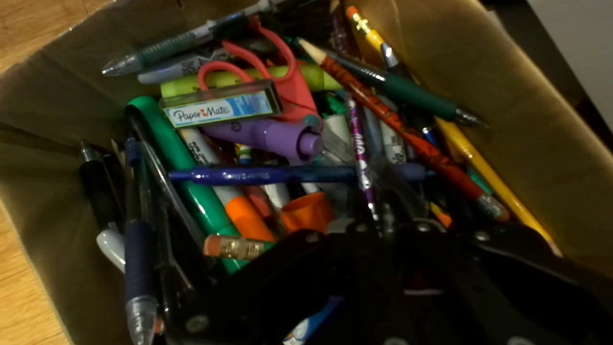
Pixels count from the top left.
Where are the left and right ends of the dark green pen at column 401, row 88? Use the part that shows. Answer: column 321, row 50 and column 485, row 129
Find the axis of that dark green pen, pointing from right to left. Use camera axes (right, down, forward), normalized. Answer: (-0.87, -0.47, 0.15)
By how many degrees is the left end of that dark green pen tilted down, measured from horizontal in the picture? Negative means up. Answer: -25
